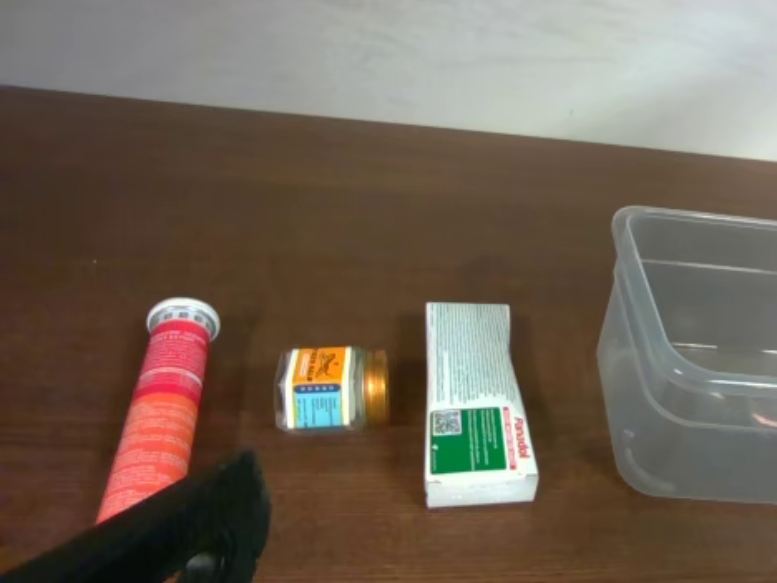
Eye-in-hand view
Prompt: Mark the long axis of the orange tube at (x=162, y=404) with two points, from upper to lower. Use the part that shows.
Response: (x=191, y=298) and (x=131, y=522)

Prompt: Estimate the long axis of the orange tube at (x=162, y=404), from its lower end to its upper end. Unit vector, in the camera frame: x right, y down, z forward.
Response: (-0.09, -0.63, 0.77)

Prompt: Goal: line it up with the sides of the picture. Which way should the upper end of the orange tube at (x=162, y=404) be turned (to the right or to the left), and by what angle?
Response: turn it 15° to the left

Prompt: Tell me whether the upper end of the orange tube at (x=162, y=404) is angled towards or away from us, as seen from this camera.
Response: away from us

